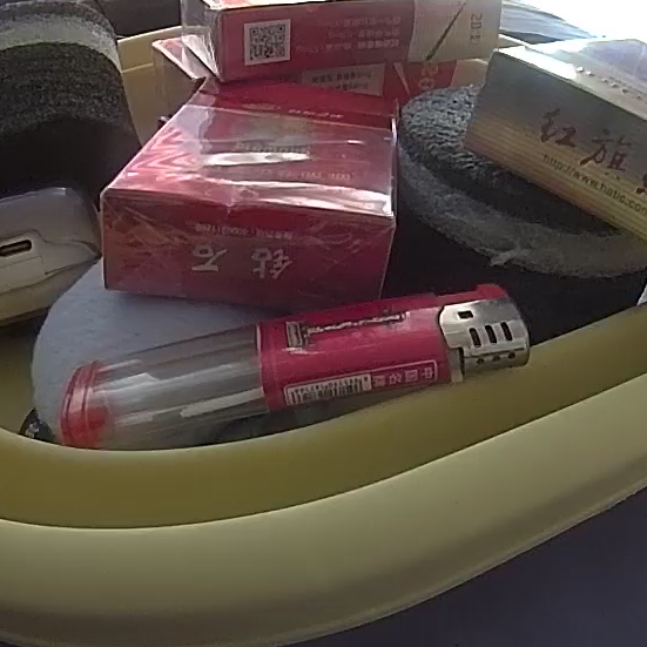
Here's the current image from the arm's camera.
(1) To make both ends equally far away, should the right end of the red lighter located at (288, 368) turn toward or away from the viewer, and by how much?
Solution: Turn it away from the viewer by 4°
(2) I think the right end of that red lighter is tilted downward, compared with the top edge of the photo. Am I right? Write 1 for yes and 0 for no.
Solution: 0
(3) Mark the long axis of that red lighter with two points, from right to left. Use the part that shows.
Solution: (526, 323) and (53, 427)
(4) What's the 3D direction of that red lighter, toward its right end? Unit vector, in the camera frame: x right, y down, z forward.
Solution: (0.98, -0.20, -0.01)
